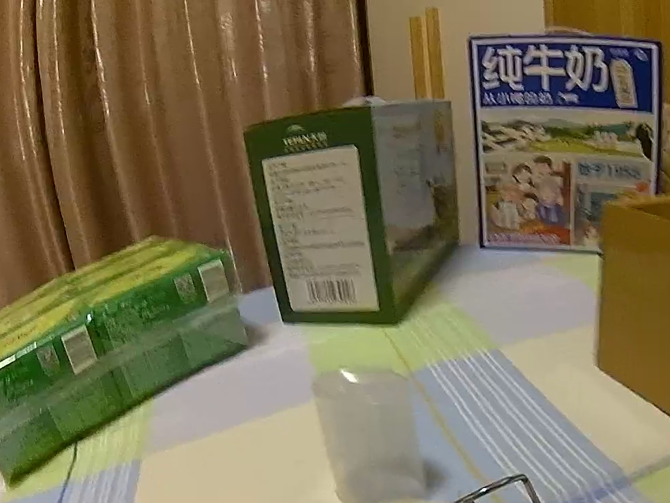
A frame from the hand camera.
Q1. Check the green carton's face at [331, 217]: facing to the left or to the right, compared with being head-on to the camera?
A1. left

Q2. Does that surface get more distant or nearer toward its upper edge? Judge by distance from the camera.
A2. nearer

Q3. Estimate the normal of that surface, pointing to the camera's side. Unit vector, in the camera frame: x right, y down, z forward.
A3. [-0.41, 0.31, -0.86]

